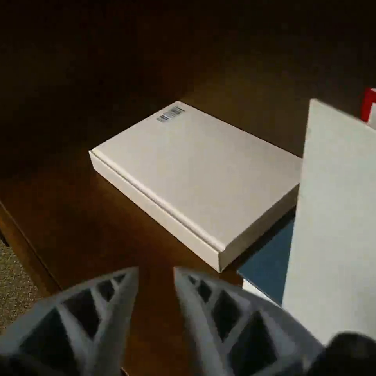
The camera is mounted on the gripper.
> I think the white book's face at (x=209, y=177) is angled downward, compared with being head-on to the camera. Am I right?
No.
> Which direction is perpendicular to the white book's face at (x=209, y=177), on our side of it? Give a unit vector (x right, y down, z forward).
(-0.11, -0.72, -0.69)
